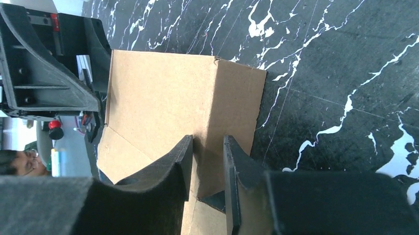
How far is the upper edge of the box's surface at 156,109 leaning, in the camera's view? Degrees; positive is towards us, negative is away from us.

-4

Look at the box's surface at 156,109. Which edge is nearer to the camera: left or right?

the right edge

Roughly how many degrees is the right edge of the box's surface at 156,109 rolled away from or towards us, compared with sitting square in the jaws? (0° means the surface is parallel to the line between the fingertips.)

45 deg towards us

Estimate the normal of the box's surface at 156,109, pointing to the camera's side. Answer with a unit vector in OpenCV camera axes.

[-0.73, -0.01, -0.68]

